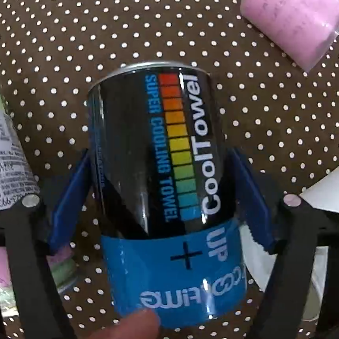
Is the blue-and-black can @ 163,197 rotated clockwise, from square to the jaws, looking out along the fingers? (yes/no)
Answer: No.
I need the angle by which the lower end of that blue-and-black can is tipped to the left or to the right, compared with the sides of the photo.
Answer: Right by 8°.
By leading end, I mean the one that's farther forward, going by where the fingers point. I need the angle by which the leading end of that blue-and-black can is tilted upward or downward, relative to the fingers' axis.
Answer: Up by 54°.
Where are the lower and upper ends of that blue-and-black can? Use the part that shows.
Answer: 183,326 and 145,62
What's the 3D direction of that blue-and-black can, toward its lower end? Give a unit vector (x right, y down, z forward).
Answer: (0.14, 0.99, -0.02)
